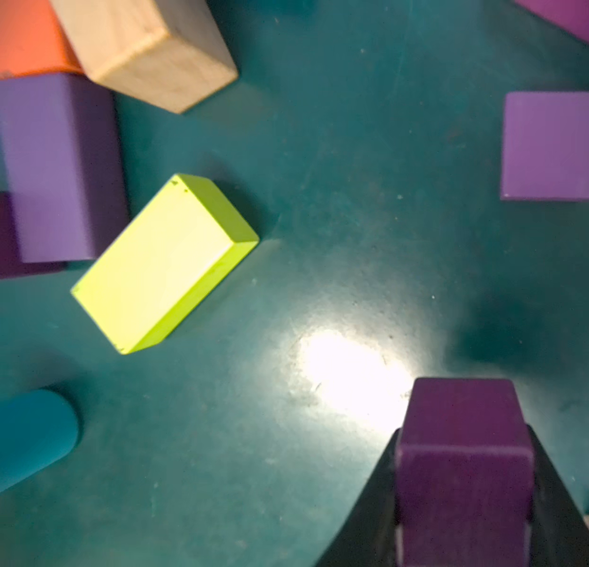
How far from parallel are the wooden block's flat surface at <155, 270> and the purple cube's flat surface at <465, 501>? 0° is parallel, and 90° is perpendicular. 5 deg
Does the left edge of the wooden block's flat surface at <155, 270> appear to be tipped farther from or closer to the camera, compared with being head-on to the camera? farther
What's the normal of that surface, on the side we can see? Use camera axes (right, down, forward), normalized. [-0.51, 0.15, -0.85]
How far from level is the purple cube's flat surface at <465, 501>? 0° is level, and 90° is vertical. 4 deg
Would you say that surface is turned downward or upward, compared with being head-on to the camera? down
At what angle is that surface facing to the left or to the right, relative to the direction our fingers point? right by 1 deg
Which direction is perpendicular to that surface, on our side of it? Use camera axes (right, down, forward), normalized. [-0.43, 0.15, -0.89]
